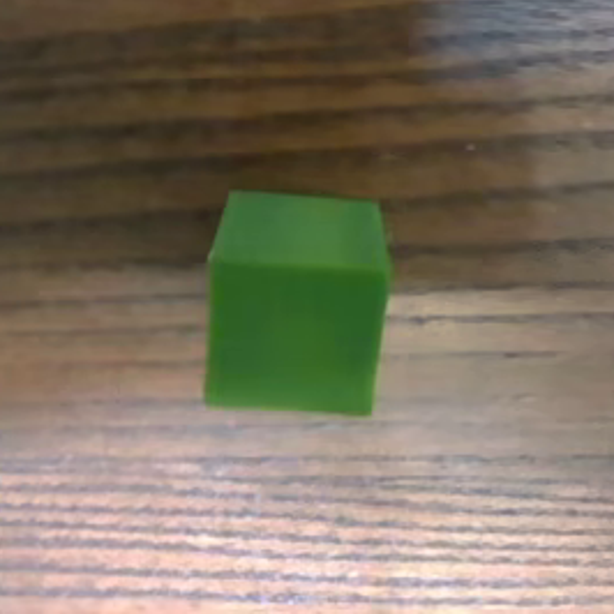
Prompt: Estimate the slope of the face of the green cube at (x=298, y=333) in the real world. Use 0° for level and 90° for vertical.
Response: 4 degrees.

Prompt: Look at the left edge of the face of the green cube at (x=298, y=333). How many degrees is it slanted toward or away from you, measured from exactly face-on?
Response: 0 degrees.

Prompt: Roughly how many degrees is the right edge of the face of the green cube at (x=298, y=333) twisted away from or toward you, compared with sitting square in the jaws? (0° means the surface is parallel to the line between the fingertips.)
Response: Away from me by 3 degrees.

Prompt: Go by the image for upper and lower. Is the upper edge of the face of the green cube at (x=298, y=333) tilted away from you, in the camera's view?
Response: No.

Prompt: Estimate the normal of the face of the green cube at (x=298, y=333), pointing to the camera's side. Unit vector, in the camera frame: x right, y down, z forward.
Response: x=0.01, y=0.41, z=-0.91

